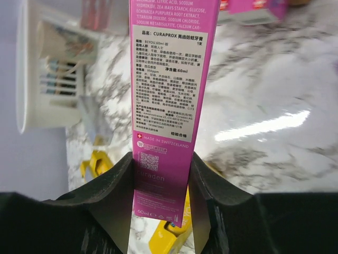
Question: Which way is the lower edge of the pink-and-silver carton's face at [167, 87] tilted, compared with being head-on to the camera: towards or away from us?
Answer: Away from us

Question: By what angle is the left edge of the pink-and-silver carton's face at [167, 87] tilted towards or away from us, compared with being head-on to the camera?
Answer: 14° away from us

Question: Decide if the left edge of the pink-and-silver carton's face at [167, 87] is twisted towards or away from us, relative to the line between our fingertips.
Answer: Away from us

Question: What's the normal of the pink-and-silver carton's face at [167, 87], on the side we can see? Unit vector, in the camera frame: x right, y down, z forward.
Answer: x=-0.23, y=0.45, z=-0.86

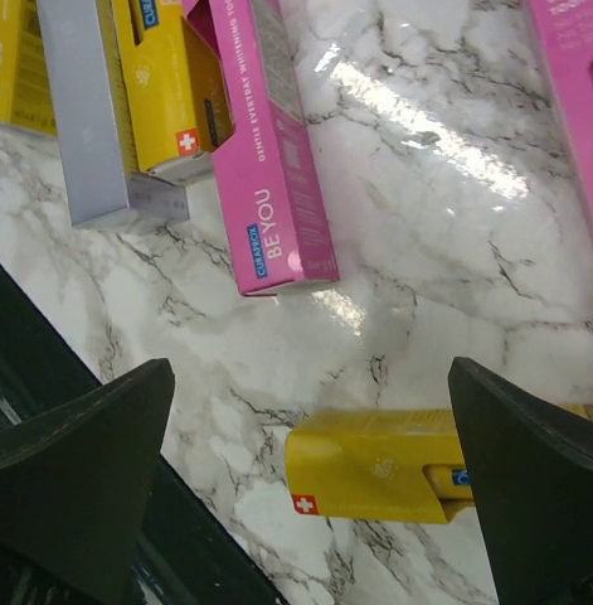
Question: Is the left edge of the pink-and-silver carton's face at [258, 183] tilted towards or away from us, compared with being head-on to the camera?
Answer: Away from us

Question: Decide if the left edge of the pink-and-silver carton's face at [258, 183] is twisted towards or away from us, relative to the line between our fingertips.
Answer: Away from us

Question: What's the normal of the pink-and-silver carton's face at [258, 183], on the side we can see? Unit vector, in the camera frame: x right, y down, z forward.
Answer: x=-0.46, y=0.05, z=-0.89

